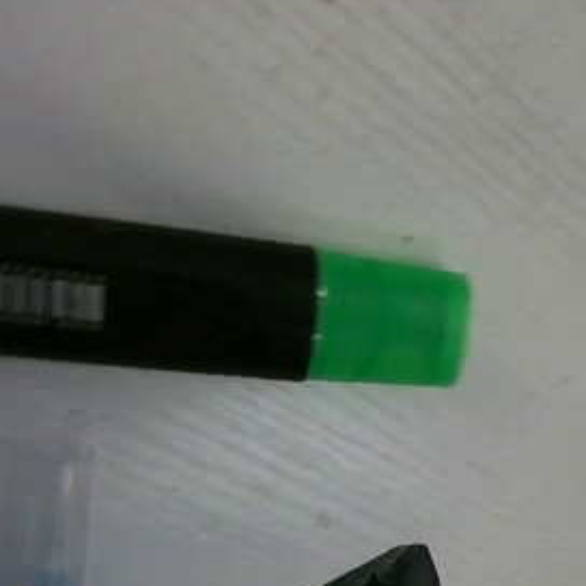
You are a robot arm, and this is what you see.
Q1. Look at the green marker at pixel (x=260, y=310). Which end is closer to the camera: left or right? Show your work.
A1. Ends: left (x=0, y=277); right (x=469, y=336)
Axis, right to left (right, down, forward): (-0.98, -0.11, -0.19)
Result: left

